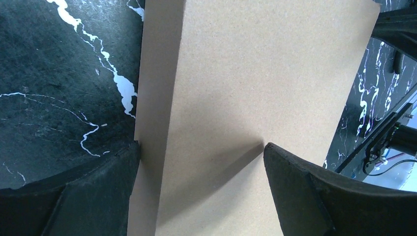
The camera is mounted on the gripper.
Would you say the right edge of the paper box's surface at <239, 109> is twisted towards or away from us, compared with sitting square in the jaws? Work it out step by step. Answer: Normal (right, down, forward): x=0.54, y=0.33, z=-0.77
Line between the fingertips: x=1.00, y=0.00, z=0.02
Result: away from us
